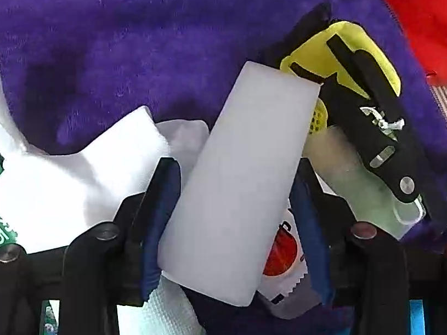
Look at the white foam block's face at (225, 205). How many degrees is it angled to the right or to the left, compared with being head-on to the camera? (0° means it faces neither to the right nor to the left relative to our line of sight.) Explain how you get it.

Normal (right, down, forward): [-0.04, -0.14, -0.99]
Result: To the left by 2 degrees

